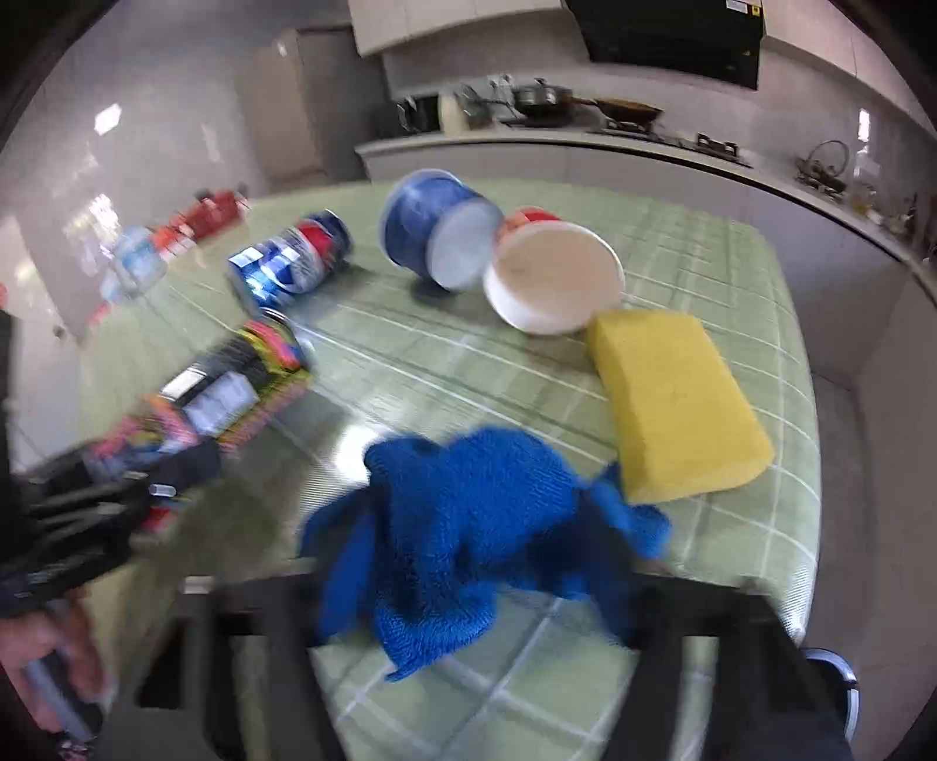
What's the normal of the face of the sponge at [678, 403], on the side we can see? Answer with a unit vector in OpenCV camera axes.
(-0.14, -0.69, -0.71)
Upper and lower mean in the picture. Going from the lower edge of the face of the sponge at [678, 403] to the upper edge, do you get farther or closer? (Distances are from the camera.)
Farther
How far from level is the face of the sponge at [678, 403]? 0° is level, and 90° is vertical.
1 degree
